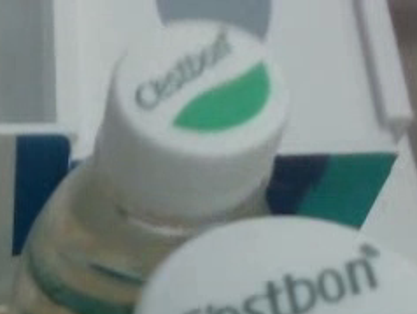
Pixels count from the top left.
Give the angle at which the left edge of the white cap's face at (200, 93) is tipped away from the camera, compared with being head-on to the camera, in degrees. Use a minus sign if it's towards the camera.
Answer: -12
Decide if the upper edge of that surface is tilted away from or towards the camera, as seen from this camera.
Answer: Away.
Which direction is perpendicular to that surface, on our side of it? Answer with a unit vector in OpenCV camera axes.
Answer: [0.17, -0.58, -0.80]
